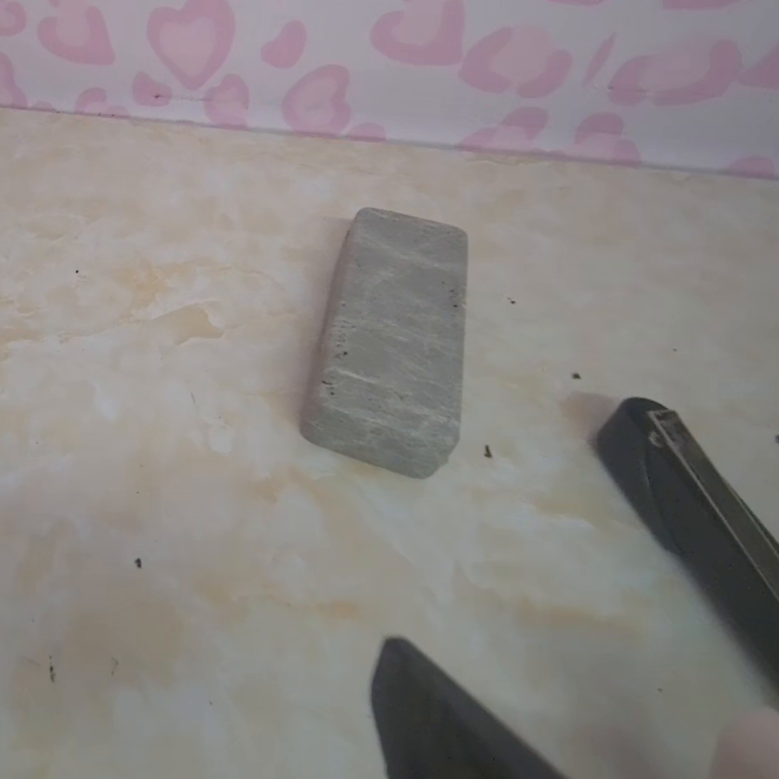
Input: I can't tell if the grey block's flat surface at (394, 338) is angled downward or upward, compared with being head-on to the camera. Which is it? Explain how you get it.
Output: Normal (right, down, forward): (0.33, -0.59, -0.73)
Result: Upward
